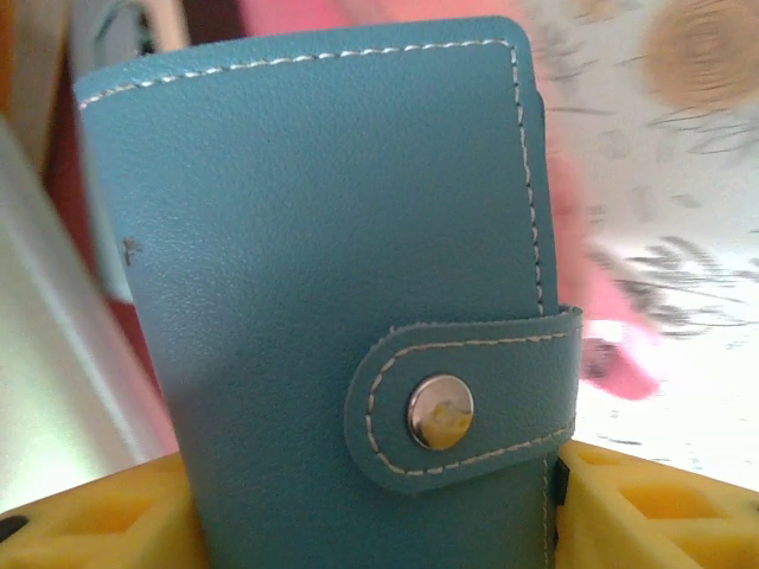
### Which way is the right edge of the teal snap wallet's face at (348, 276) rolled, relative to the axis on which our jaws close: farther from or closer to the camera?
farther from the camera

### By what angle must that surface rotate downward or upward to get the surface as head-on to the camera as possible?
turn it 5 deg upward

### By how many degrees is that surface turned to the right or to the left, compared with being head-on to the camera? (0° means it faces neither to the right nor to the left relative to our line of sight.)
7 deg to the right

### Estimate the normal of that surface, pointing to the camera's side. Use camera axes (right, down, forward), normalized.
[0.18, 0.11, -0.98]

